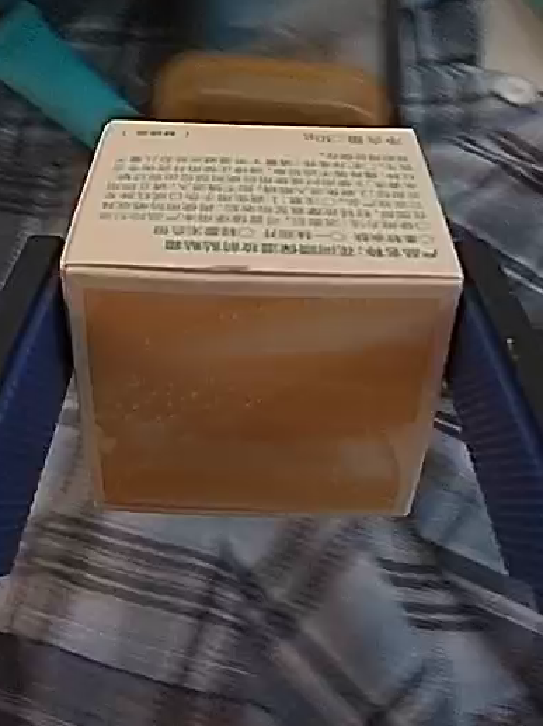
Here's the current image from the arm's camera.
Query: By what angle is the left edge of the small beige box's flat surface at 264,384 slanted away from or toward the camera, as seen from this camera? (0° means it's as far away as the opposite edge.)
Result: Away by 1 degree
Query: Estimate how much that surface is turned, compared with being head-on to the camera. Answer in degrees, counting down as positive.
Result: 44
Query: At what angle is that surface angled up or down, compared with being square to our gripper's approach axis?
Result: Down by 6 degrees
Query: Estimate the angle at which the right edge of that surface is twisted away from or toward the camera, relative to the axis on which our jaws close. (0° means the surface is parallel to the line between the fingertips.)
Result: Toward by 2 degrees
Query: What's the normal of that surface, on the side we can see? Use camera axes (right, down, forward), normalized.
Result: [0.00, 0.68, -0.74]
